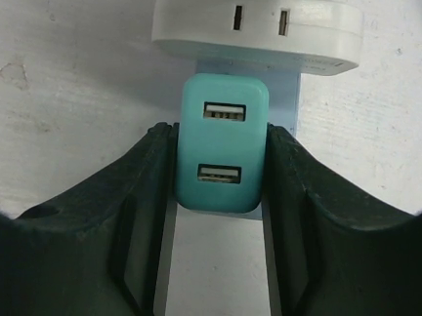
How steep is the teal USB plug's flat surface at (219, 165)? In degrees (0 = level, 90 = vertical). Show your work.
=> Normal (right, down, forward): [0.01, 0.22, -0.98]
Up: [0.30, 0.05, -0.95]
Result: 20°
